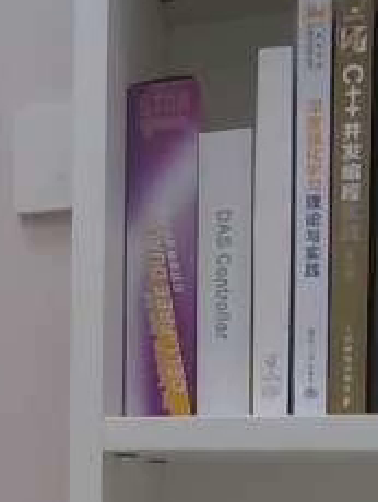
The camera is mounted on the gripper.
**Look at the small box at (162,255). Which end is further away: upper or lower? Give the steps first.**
Ends: upper (165,79); lower (159,415)
Axis, lower to upper (right, down, forward): x=-0.01, y=-0.97, z=0.25
Result: The upper end

